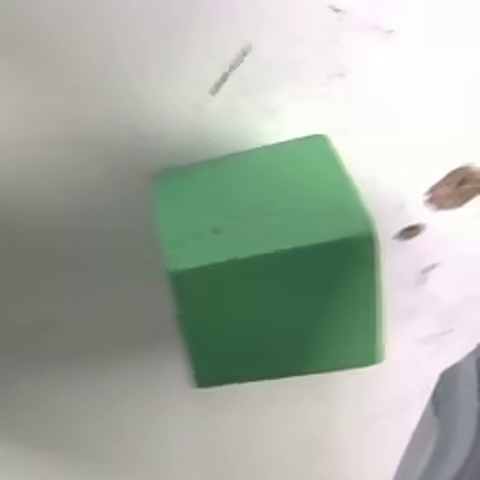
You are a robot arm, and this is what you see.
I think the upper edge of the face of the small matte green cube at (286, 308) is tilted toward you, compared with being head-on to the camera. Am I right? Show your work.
Normal (right, down, forward): (0.12, 0.51, -0.85)
Result: yes
